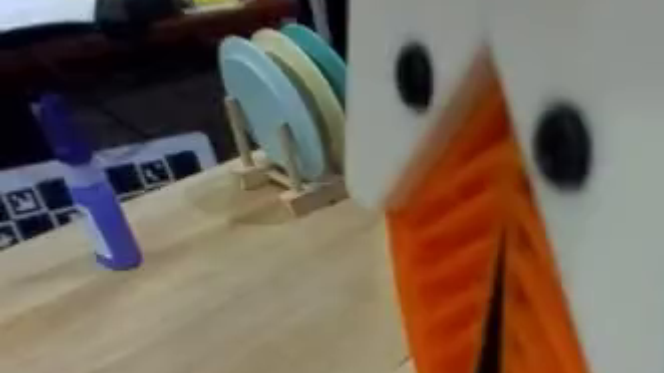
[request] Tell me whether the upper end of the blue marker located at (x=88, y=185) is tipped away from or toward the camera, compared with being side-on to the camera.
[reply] toward the camera
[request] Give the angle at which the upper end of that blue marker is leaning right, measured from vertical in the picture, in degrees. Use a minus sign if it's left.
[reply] -26
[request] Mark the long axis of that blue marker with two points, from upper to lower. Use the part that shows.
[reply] (x=43, y=95) and (x=128, y=268)
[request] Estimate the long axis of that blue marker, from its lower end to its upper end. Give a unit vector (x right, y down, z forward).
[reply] [-0.22, -0.91, -0.35]
